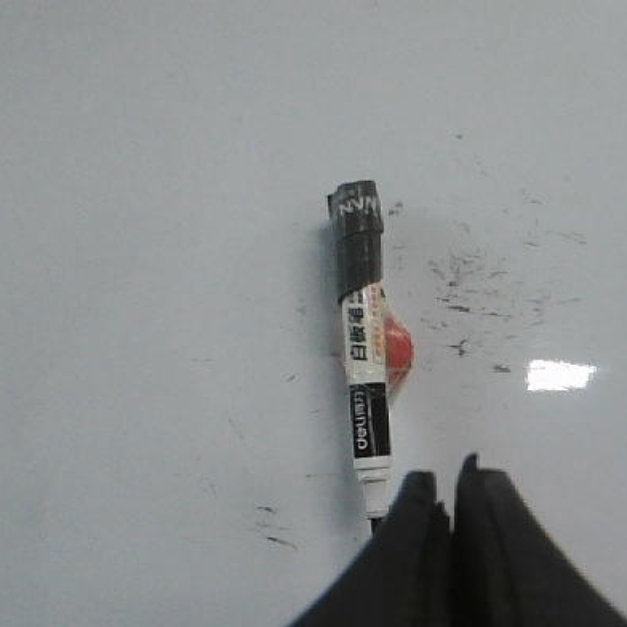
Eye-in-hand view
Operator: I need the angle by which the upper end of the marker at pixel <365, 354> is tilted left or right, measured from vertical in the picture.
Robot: left by 4°
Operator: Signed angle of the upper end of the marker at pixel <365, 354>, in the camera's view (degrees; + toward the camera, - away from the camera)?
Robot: -6
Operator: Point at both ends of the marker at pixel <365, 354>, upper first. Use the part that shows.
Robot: <353, 181> and <377, 528>
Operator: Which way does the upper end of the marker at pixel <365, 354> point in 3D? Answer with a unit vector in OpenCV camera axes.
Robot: x=-0.06, y=-0.99, z=0.16
